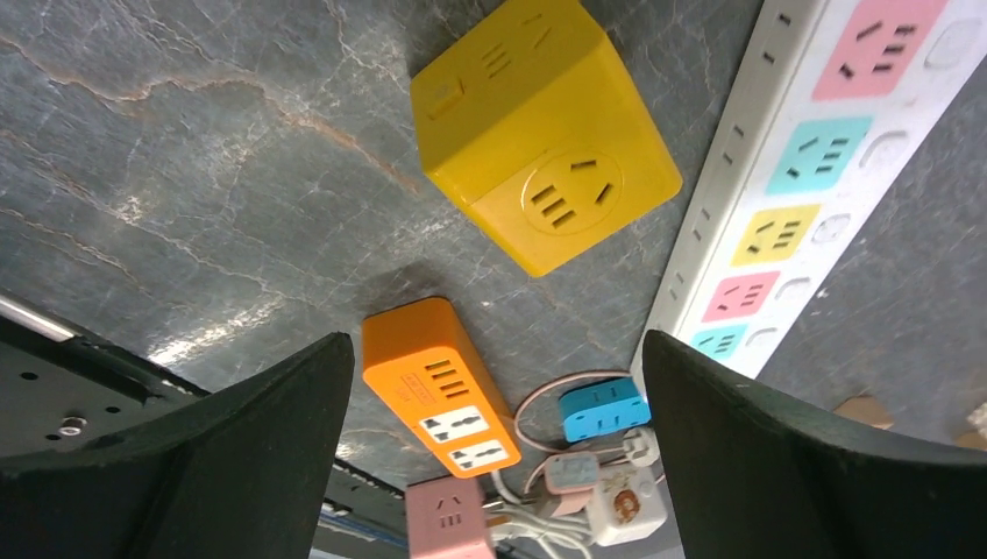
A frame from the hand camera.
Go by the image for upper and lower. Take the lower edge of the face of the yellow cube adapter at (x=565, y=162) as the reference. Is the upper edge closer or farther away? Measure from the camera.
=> Closer.
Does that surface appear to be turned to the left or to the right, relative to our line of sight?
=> Right.
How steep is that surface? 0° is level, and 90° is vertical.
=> 1°.
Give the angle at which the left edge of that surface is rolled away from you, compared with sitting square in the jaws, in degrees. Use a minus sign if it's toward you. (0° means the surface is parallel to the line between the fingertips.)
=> -11
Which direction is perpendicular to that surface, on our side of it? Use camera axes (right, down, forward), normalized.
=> (0.19, 0.71, -0.68)
